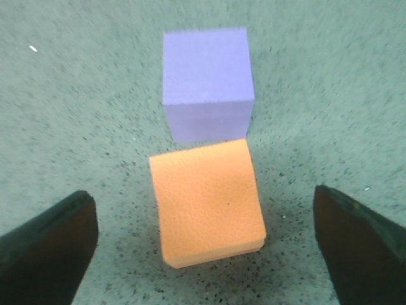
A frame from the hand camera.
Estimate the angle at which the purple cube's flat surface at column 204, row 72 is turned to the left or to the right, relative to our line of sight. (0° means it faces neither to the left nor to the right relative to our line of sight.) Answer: To the left by 3°.
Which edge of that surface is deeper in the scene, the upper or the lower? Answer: The upper edge.
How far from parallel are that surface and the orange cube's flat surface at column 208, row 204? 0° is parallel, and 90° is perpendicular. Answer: 1°.
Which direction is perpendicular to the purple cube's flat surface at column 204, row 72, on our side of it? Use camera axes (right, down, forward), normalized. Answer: [-0.05, -0.37, -0.93]
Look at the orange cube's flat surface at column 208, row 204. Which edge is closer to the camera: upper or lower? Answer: The lower edge.
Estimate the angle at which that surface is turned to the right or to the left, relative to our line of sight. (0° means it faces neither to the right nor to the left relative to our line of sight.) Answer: To the left by 2°.
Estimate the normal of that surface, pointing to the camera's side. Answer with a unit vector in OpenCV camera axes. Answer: [-0.05, -0.37, -0.93]
